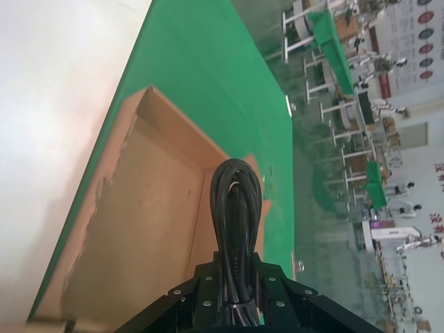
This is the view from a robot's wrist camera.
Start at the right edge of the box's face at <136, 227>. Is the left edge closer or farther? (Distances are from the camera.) closer
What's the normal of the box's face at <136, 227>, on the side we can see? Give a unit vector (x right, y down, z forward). [0.84, -0.20, -0.51]
